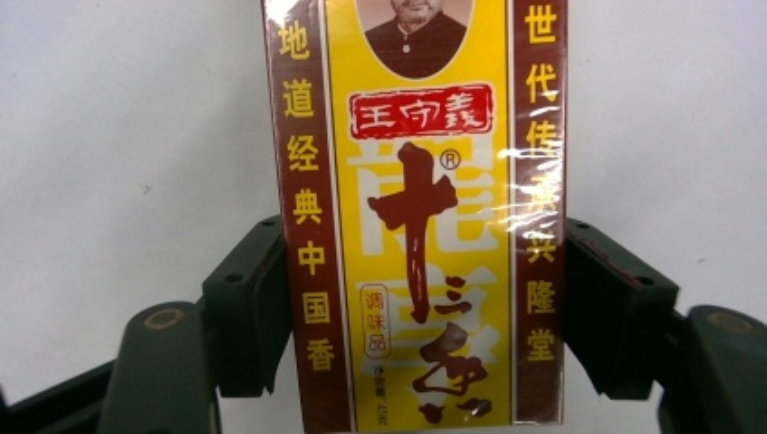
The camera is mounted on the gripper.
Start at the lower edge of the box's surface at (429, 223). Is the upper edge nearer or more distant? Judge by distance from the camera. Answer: nearer
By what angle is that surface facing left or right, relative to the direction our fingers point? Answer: 3° left
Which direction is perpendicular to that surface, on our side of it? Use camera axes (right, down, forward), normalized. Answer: (-0.05, 0.13, -0.99)
